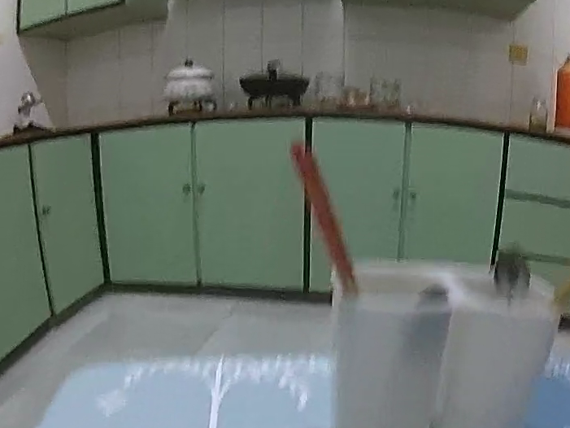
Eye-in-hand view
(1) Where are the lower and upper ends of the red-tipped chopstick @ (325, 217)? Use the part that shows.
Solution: (352, 293) and (297, 142)
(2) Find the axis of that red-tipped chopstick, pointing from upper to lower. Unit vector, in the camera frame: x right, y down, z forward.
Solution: (0.34, 0.81, 0.47)
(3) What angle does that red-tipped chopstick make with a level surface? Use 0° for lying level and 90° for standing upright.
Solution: 62 deg
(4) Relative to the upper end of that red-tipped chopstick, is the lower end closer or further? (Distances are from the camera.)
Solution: further
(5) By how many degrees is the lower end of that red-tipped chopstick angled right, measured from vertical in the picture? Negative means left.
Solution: 20
